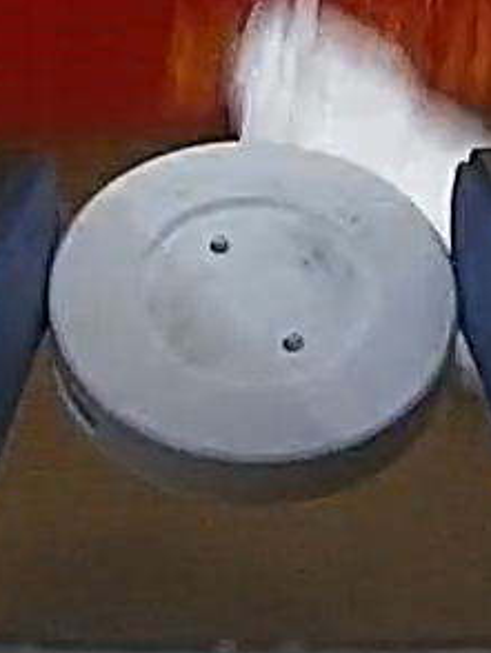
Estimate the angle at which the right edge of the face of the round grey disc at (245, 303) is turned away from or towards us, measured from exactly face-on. 2 deg towards
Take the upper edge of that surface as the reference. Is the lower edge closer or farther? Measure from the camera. Closer
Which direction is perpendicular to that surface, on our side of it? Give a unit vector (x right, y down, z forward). x=-0.03, y=-0.55, z=-0.83
